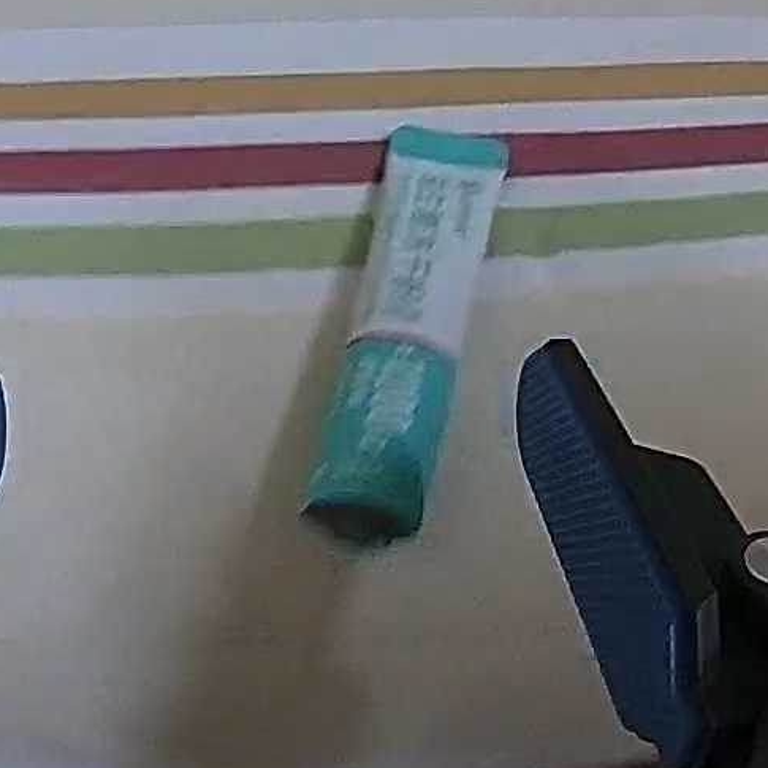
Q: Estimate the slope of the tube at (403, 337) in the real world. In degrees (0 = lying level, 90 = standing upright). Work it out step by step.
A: Ends: upper (443, 128); lower (357, 544)
Axis, lower to upper (right, down, forward): [0.16, -0.77, 0.62]
Up: [0.11, -0.50, -0.86]
Result: 8°
